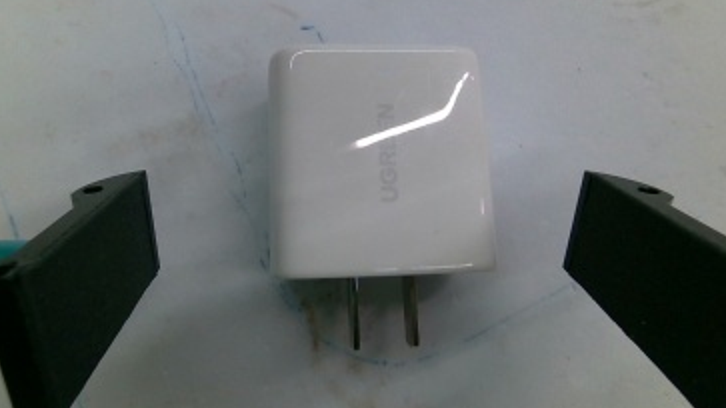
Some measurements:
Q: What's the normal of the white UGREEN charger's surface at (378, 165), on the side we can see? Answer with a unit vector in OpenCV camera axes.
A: [0.17, -0.14, -0.98]
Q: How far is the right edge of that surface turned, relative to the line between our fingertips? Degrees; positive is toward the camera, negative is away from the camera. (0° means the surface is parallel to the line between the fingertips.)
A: -4
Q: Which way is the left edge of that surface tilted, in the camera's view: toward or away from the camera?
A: Toward.
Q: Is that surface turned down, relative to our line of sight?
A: No.
